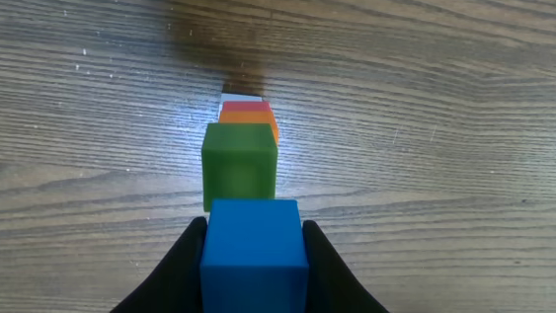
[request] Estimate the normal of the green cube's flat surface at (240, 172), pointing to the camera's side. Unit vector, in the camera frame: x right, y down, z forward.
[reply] x=0.07, y=0.27, z=-0.96
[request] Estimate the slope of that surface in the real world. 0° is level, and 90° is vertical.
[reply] 9 degrees.
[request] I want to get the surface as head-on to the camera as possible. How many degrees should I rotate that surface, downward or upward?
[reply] Turn it upward by 18 degrees.
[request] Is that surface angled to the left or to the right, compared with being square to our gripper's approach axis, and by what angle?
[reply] 0 degrees.
